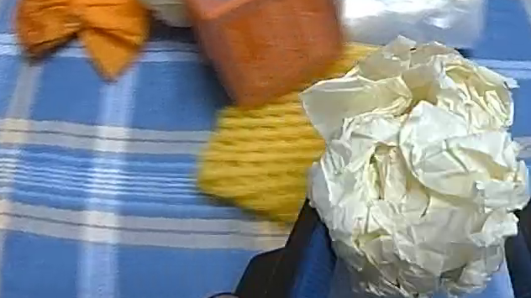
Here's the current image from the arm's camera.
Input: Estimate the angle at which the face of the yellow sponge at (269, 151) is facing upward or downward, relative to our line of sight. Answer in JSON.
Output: {"direction": "up", "degrees": 34}
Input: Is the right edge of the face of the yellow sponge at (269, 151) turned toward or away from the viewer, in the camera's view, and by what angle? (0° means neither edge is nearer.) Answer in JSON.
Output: {"direction": "toward", "degrees": 3}
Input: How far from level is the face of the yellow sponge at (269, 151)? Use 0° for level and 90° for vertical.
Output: 6°
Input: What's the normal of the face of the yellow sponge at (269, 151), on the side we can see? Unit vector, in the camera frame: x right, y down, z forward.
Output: x=-0.06, y=-0.57, z=-0.82
